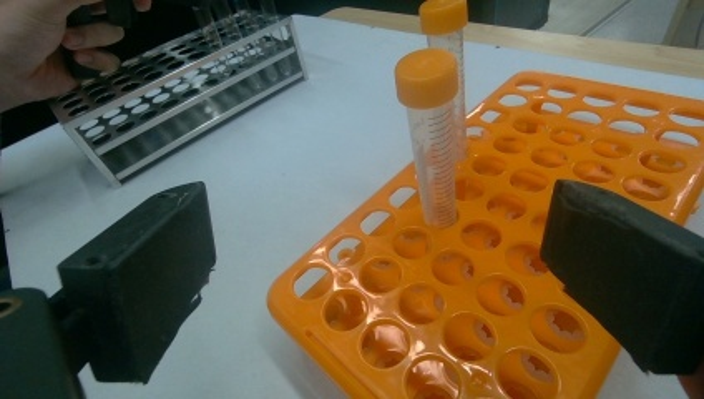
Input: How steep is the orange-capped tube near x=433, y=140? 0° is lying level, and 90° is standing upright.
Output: 84 deg
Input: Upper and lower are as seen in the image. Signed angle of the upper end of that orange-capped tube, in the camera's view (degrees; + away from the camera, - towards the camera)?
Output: -45
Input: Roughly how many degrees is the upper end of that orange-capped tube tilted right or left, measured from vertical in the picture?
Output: left by 4 deg
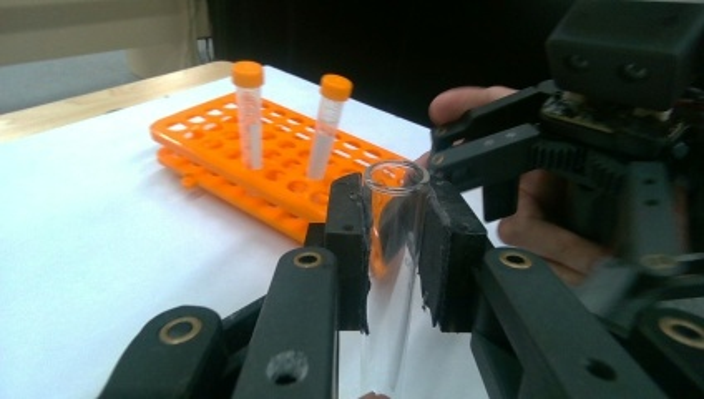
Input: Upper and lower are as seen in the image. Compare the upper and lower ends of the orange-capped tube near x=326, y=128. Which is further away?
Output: the lower end
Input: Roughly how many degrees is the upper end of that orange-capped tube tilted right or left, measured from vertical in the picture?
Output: right by 13 deg
